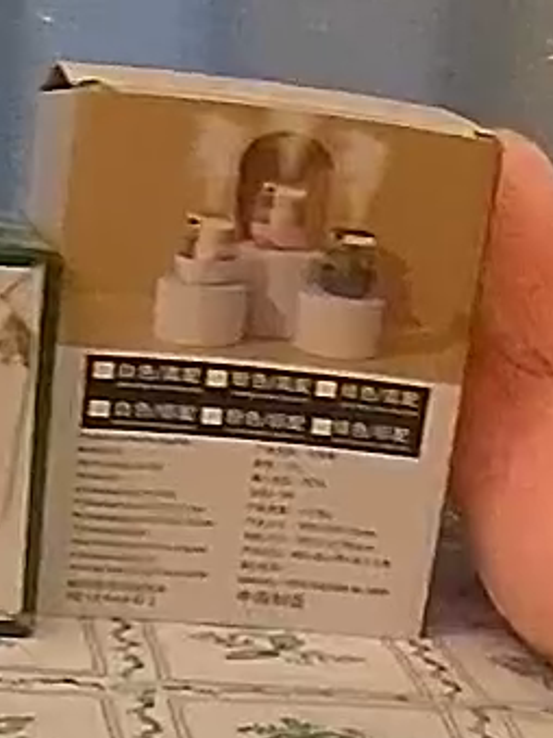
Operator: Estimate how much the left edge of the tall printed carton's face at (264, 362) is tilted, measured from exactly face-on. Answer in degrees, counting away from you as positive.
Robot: -11
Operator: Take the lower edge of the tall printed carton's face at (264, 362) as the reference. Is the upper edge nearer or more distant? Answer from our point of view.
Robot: Nearer.
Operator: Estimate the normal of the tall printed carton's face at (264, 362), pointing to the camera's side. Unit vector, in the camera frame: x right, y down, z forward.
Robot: [0.20, 0.16, -0.97]
